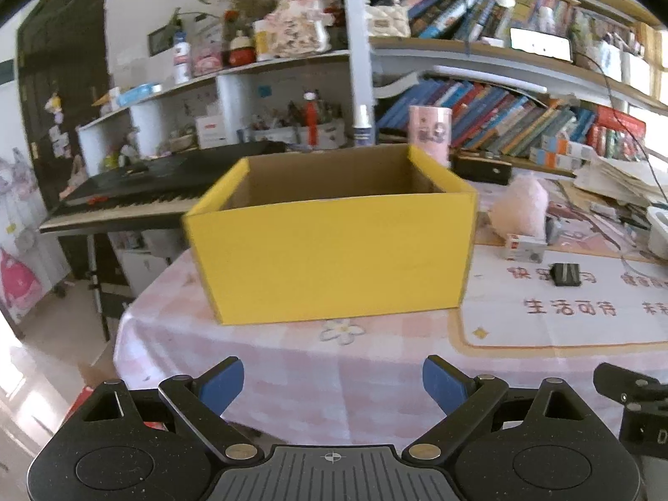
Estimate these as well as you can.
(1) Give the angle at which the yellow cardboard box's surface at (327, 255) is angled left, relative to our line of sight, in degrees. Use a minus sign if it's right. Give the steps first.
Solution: Normal (right, down, forward): (0.03, 0.50, -0.86)
Result: -1
